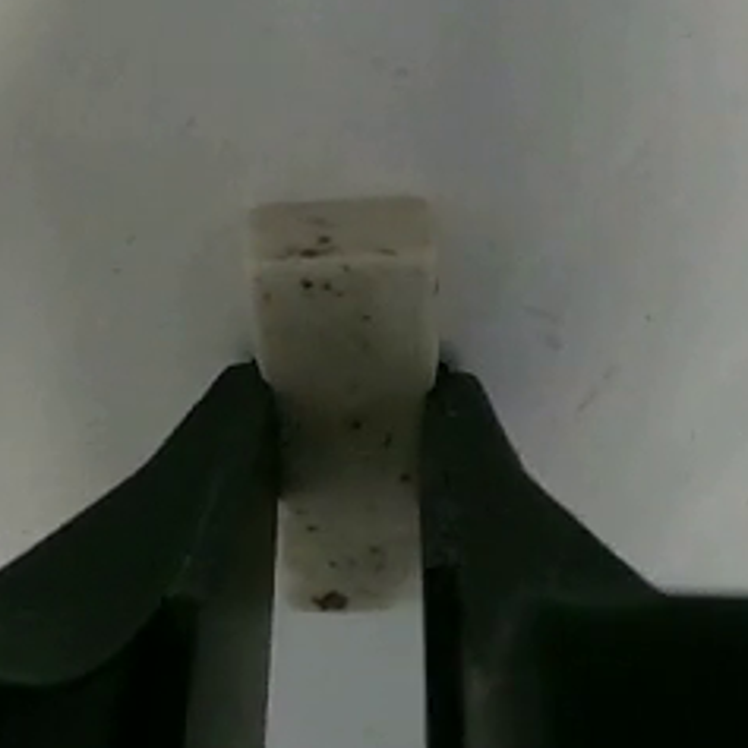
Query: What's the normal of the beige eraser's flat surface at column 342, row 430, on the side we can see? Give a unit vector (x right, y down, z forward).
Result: x=0.02, y=0.61, z=-0.80
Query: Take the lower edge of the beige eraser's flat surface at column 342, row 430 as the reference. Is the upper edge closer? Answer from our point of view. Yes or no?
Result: yes
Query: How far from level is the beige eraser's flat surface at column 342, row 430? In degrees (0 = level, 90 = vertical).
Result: 3 degrees
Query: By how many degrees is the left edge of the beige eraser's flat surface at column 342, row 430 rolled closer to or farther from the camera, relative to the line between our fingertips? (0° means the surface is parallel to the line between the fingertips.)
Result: closer to the camera by 2 degrees
